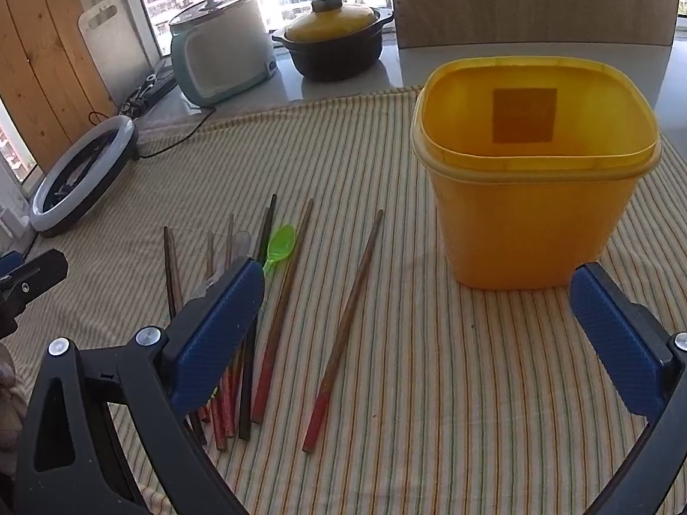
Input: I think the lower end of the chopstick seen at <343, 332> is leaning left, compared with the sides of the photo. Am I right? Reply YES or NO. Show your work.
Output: Ends: lower <306, 452>; upper <381, 209>
Result: YES
